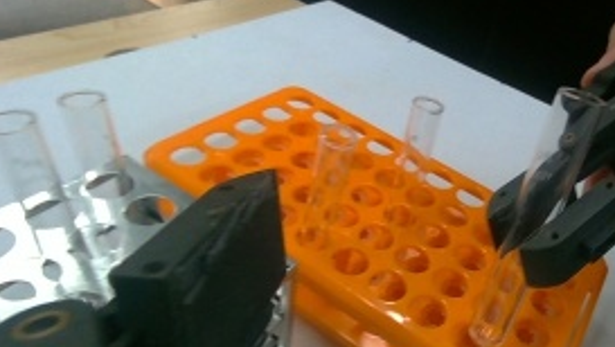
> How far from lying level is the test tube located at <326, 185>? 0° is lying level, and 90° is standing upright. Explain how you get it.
Ends: lower <309, 246>; upper <344, 125>
Axis, upper to lower (right, down, forward): [-0.15, 0.65, 0.75]
Up: [0.07, -0.77, -0.63]
Result: 79 degrees.
